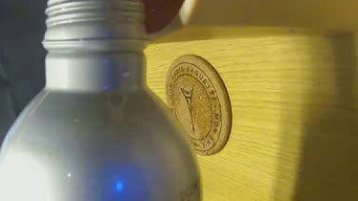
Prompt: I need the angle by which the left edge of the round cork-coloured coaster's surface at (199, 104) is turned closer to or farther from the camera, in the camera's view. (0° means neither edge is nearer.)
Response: 53° farther

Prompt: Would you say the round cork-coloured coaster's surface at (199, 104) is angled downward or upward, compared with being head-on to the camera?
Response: down

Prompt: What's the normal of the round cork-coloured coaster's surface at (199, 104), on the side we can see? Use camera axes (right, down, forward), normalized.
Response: (-0.83, 0.17, -0.54)

